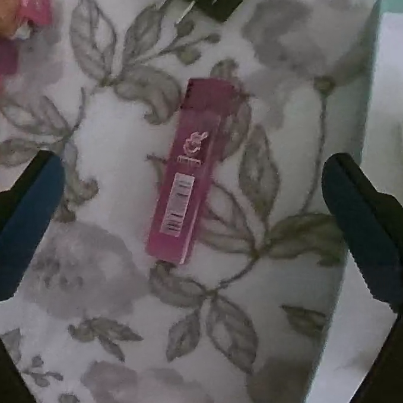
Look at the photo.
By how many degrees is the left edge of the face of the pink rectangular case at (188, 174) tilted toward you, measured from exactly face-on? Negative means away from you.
-7
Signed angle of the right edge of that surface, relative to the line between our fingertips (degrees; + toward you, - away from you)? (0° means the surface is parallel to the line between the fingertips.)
7
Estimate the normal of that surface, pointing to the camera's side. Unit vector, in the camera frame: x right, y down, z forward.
[-0.09, 0.12, -0.99]
